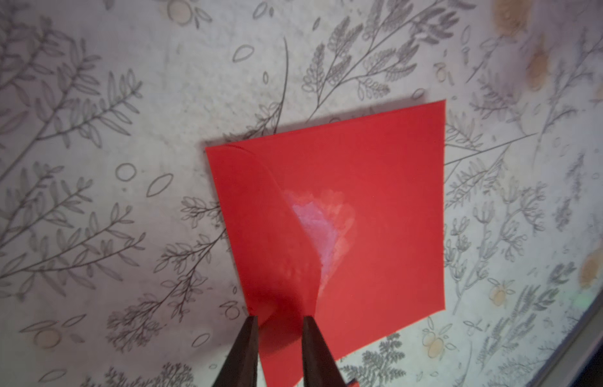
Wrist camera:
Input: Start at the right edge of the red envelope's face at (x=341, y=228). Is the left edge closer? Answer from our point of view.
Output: yes
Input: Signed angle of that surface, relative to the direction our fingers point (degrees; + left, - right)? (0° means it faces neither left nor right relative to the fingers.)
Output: -18
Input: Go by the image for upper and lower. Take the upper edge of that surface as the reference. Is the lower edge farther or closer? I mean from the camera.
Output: farther
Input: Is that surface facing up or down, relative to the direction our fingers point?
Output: up
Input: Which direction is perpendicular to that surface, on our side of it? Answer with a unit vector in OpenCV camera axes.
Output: [0.36, 0.13, -0.92]
